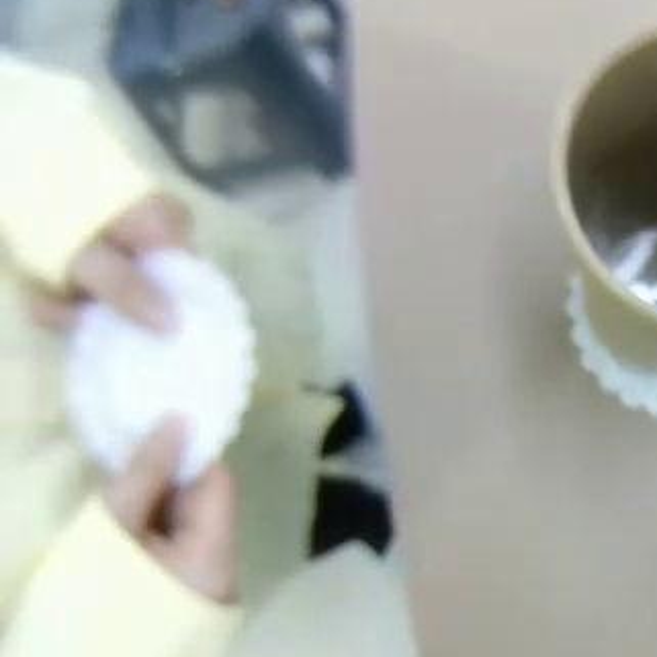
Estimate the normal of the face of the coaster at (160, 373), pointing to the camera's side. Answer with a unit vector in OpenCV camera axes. x=-0.20, y=-0.14, z=-0.97
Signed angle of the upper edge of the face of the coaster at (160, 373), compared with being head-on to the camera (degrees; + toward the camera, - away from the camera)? -5
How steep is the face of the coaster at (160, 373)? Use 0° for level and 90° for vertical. 7 degrees
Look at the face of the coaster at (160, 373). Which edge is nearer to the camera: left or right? the right edge
